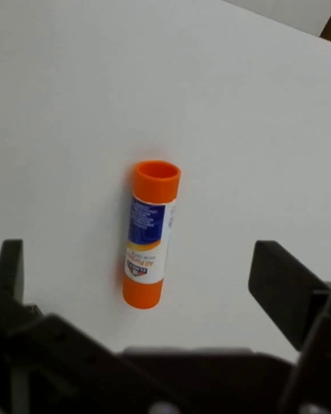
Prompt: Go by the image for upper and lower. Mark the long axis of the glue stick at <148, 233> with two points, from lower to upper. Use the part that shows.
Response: <139, 308> and <157, 160>

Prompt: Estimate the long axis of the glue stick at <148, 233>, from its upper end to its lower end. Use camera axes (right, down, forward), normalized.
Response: [-0.12, 0.88, 0.46]

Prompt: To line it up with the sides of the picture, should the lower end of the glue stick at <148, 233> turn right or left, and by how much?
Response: Turn it 7° right.

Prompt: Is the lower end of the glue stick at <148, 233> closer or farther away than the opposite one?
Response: Farther away.

